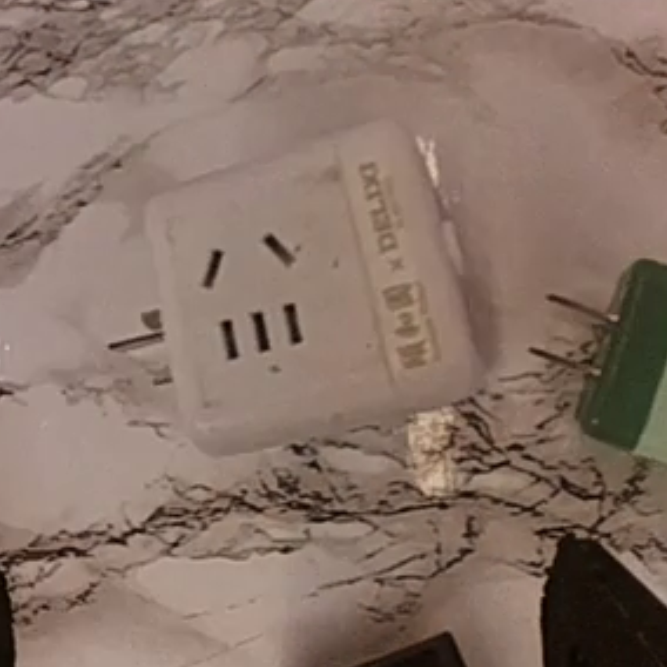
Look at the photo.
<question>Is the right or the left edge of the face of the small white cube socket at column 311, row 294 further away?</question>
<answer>left</answer>
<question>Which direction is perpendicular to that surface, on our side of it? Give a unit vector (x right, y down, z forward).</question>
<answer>[-0.22, -0.07, -0.97]</answer>
